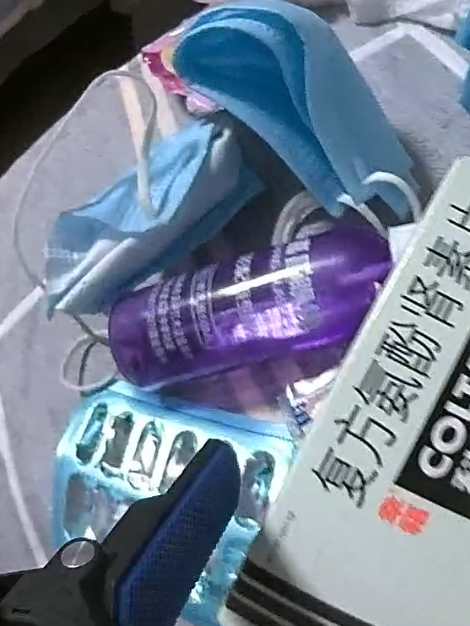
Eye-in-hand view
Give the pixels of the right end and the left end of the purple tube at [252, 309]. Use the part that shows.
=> [394, 266] and [112, 354]
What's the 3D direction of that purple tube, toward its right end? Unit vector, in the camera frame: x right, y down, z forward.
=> (0.87, -0.27, -0.40)
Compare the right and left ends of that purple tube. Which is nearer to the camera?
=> right
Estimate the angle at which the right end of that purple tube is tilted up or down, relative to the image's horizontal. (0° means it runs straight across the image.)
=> up by 17°
